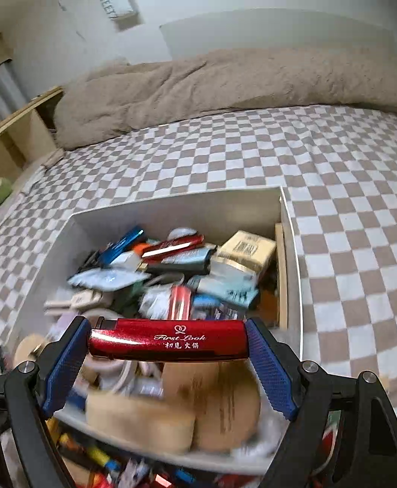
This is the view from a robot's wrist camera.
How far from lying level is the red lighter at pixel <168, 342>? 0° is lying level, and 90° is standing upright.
17°.
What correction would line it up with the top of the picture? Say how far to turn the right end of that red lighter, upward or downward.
Turn it 2° up.
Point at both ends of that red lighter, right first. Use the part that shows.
<248, 342> and <88, 335>
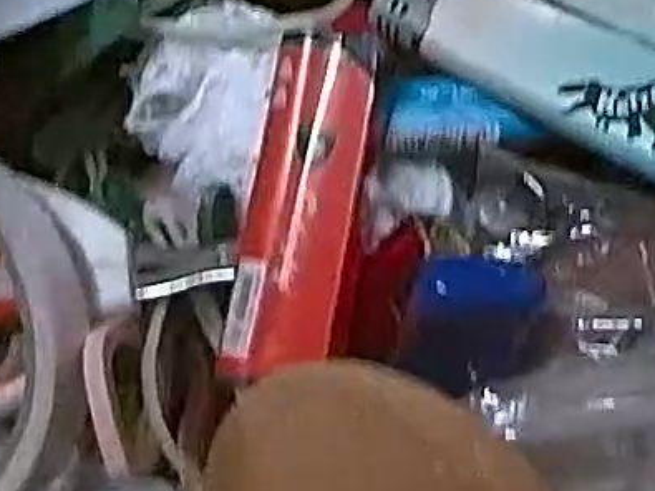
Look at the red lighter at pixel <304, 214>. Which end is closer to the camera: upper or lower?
Lower.
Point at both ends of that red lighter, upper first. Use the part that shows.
<331, 37> and <274, 390>
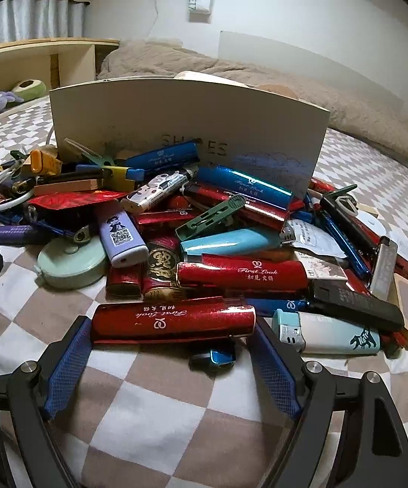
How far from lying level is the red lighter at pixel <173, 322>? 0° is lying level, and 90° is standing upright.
8°.
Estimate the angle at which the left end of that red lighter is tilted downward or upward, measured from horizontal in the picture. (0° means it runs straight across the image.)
4° down.
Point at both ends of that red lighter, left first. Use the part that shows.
<90, 325> and <255, 313>
